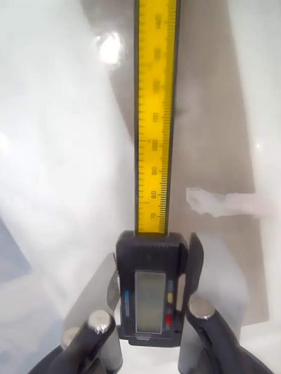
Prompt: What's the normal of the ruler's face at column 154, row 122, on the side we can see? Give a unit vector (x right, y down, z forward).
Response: [-0.11, 0.19, -0.97]

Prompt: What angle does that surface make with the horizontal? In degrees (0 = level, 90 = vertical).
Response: 2°

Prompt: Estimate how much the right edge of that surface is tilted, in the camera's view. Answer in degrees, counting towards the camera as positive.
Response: 4

